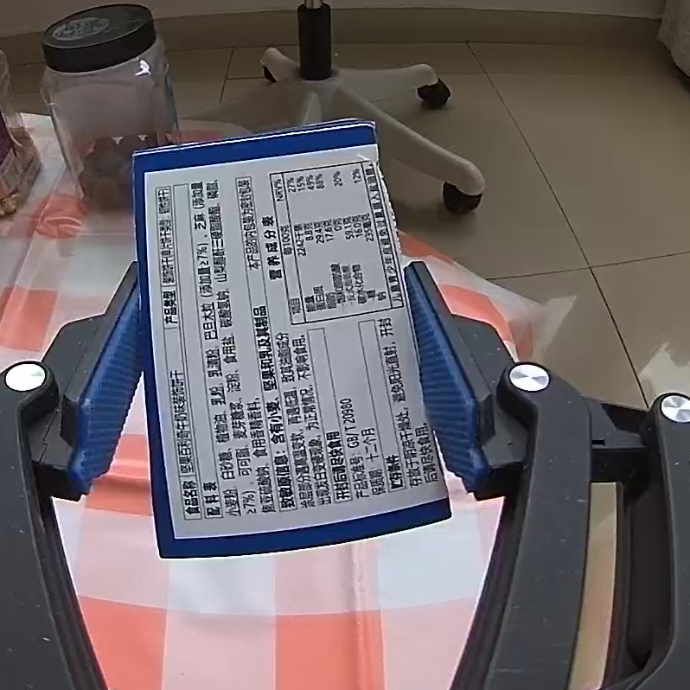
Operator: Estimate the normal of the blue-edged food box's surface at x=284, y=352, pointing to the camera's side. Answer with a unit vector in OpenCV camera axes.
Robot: x=0.12, y=-0.17, z=-0.98
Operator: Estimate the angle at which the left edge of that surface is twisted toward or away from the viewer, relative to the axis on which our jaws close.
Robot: 0 degrees
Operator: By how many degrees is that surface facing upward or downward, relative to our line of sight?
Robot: upward by 9 degrees
